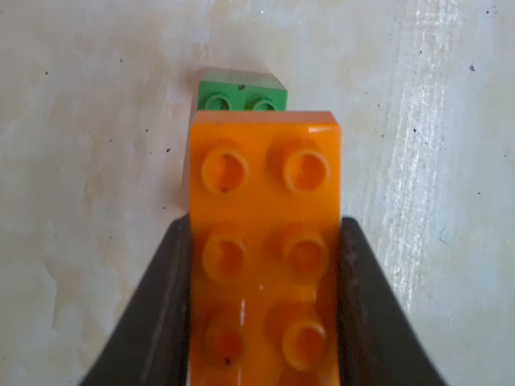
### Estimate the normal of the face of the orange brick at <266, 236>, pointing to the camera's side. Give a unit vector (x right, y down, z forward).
(-0.01, 0.33, -0.95)

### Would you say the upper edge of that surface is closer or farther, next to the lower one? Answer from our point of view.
Closer

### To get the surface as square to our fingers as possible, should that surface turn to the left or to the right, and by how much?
0 deg

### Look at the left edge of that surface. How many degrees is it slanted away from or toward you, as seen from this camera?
0 deg

